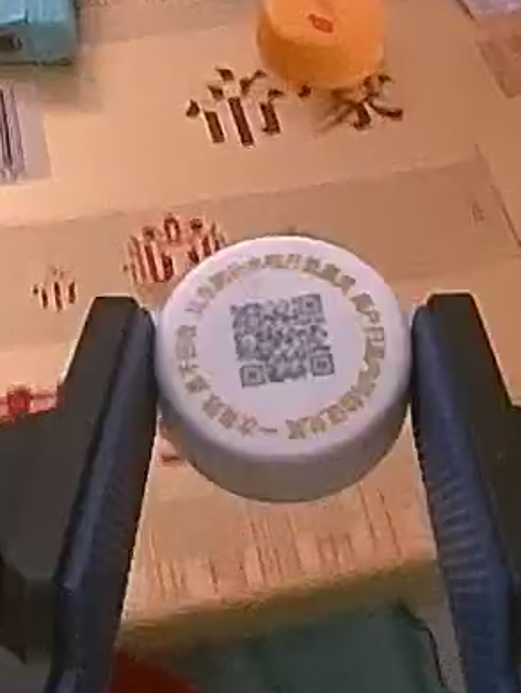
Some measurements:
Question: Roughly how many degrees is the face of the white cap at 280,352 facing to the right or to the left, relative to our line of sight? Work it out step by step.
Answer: Normal (right, down, forward): x=-0.05, y=-0.50, z=-0.86
Result: 2 deg to the left

